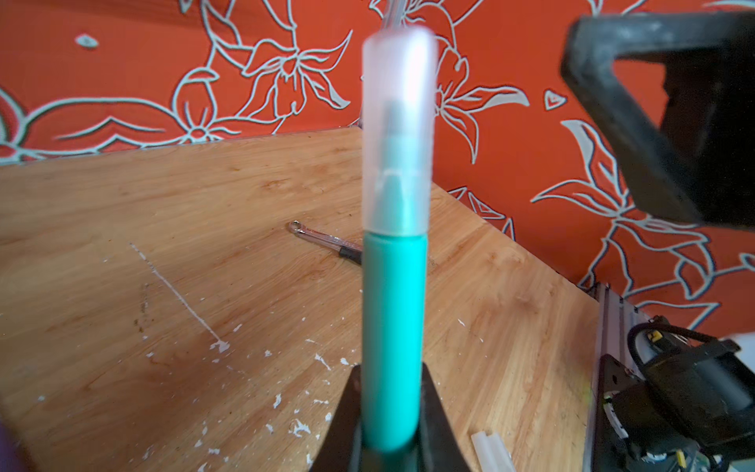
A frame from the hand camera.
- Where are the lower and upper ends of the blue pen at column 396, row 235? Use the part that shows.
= column 391, row 454 and column 401, row 26
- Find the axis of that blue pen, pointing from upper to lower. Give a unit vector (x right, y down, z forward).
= (-0.01, 0.97, 0.23)
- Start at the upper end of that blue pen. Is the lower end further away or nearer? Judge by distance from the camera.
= further away
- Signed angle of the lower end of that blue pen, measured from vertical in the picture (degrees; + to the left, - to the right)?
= 1
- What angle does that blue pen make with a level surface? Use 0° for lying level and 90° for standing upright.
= 58 deg
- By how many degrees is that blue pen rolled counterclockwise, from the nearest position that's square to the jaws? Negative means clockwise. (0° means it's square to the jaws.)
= -1
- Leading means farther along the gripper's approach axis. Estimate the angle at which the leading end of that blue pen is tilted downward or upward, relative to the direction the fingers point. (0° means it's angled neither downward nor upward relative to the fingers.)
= upward by 75 deg
